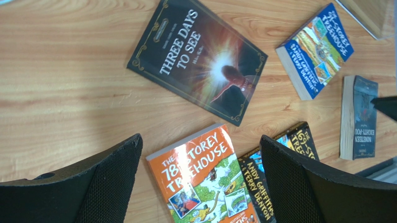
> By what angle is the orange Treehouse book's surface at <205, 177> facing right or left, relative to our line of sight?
right by 28 degrees
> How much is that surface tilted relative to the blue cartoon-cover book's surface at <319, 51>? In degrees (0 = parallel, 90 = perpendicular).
1 degree
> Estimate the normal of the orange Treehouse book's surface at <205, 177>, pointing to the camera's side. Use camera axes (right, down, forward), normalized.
x=0.42, y=0.01, z=-0.91
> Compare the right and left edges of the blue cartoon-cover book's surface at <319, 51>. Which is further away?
right
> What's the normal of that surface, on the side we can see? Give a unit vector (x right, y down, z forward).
x=0.41, y=-0.01, z=-0.91
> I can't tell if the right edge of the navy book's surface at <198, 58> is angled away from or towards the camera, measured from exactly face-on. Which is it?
away
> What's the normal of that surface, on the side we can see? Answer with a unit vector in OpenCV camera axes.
x=0.43, y=0.03, z=-0.90
